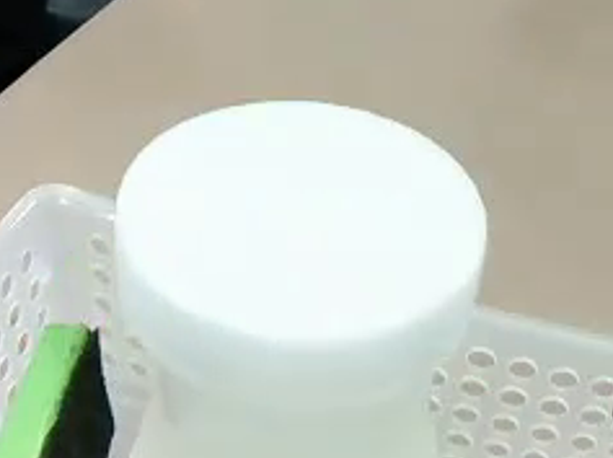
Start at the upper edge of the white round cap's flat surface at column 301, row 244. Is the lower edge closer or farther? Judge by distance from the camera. Closer
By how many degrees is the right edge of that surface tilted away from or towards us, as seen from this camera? Away from us by 2 degrees
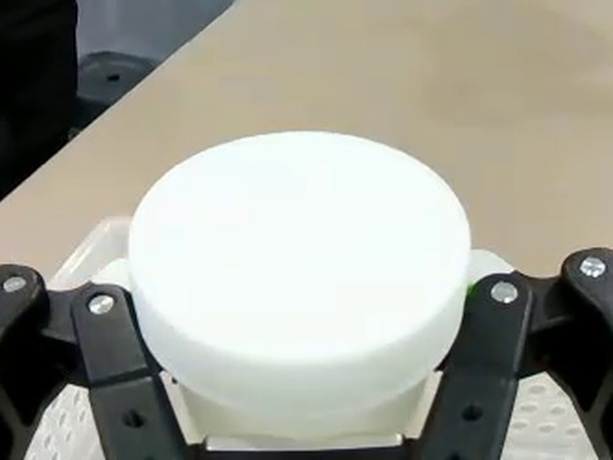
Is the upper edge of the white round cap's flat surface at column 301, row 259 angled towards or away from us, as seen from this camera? Away from us
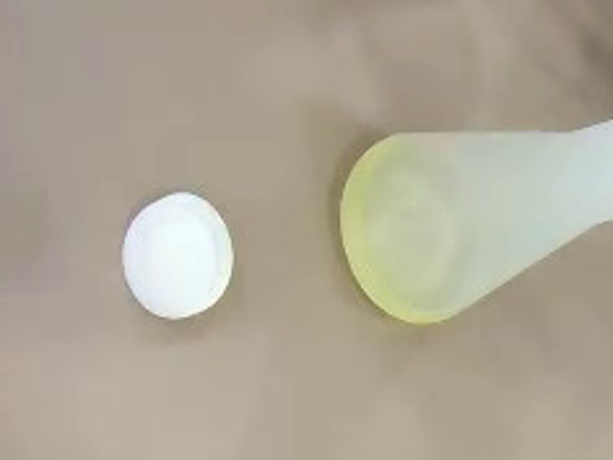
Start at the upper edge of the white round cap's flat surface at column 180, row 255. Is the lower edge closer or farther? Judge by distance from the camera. Closer
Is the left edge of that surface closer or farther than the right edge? Closer
